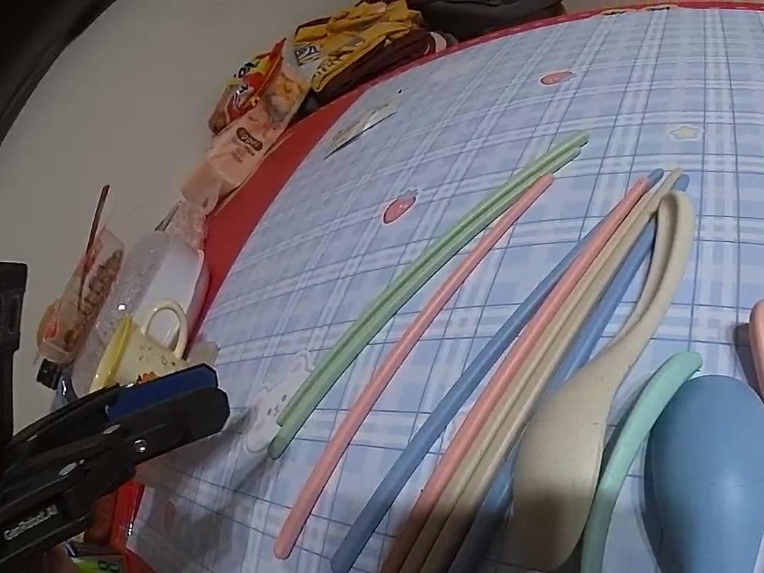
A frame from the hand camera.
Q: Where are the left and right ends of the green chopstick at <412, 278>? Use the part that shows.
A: <267, 454> and <589, 135>
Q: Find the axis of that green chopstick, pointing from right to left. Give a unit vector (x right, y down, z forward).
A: [-0.69, 0.72, 0.01]
